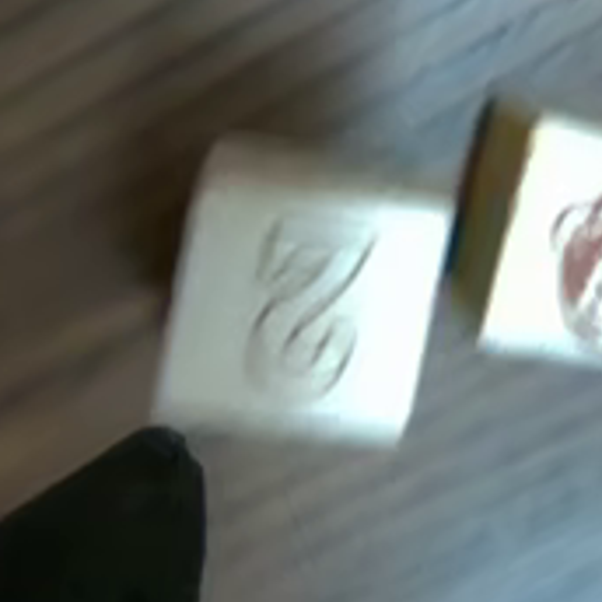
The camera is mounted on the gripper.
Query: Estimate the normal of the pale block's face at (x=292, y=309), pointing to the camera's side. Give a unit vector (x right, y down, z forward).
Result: (0.01, 0.25, -0.97)
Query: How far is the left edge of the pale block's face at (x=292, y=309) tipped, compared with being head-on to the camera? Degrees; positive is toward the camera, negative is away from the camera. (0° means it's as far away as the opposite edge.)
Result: 0
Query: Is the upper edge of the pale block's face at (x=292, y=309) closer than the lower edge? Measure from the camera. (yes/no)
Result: yes
